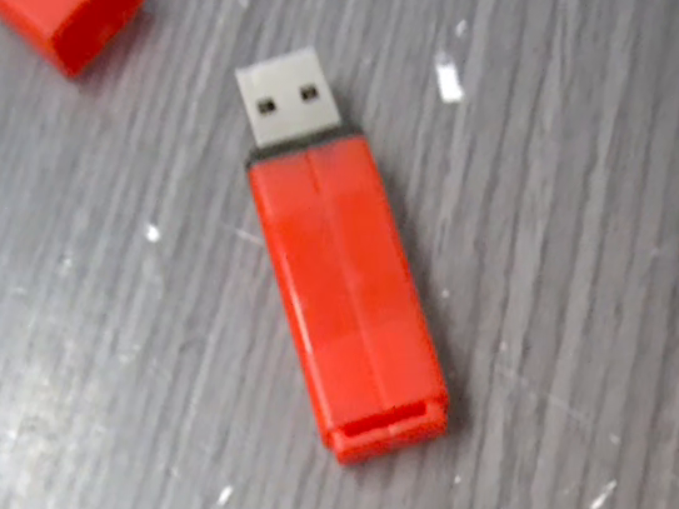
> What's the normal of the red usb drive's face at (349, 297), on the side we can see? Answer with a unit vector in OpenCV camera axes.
(-0.10, -0.50, -0.86)
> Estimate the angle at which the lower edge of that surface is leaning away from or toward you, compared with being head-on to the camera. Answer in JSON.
{"direction": "toward", "degrees": 28}
